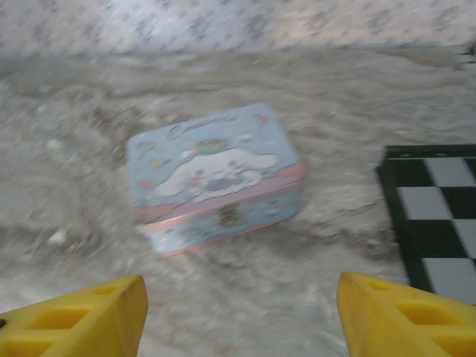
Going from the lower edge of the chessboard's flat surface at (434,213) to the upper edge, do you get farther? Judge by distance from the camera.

yes

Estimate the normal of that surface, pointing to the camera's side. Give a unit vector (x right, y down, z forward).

x=-0.09, y=-0.61, z=-0.79

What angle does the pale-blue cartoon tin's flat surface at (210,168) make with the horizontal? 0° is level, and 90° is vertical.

1 degree

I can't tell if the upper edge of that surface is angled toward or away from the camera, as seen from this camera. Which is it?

away from the camera

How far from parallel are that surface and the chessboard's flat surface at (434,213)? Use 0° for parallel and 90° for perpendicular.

2 degrees

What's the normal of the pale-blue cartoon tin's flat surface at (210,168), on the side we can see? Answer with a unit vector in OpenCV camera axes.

x=-0.07, y=-0.60, z=-0.80

